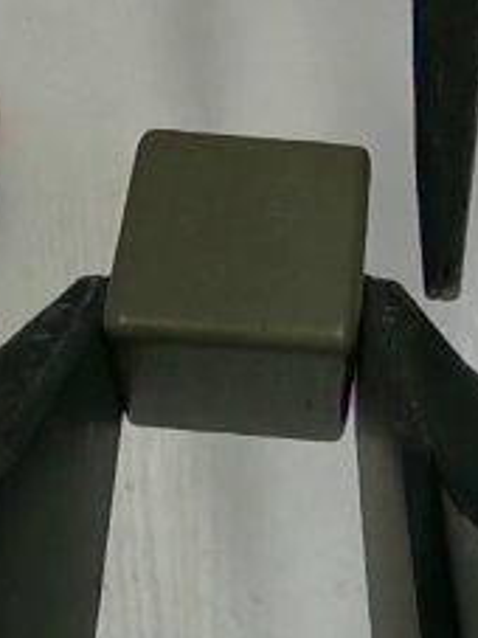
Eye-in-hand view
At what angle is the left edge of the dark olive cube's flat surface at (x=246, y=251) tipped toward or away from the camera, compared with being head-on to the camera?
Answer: 1 deg away from the camera.
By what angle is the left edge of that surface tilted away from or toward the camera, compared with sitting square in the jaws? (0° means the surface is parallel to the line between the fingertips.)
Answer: 0 deg.
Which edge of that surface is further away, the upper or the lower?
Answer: The upper edge.
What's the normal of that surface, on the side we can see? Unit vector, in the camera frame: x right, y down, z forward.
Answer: [-0.03, -0.40, -0.92]
